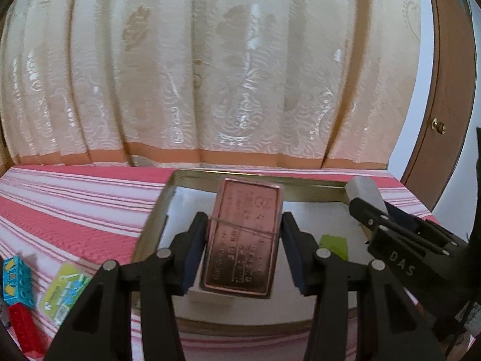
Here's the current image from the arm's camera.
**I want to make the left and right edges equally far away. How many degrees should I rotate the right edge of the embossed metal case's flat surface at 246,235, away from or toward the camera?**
turn it toward the camera by 5°

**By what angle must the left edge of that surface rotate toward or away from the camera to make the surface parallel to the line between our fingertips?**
turn it away from the camera by 3°

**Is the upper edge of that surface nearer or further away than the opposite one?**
further away

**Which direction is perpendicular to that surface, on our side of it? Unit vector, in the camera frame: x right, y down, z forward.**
(0.05, -0.47, -0.88)

